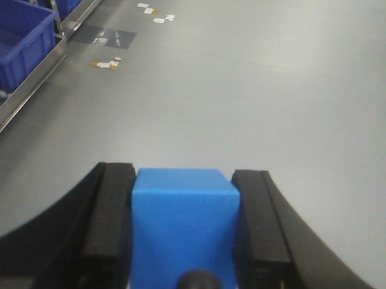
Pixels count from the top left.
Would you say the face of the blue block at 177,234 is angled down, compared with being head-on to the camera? Yes
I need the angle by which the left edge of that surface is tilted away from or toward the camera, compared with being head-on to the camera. Toward by 1 degree
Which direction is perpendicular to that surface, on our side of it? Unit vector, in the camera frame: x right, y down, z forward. (0.06, 0.28, -0.96)
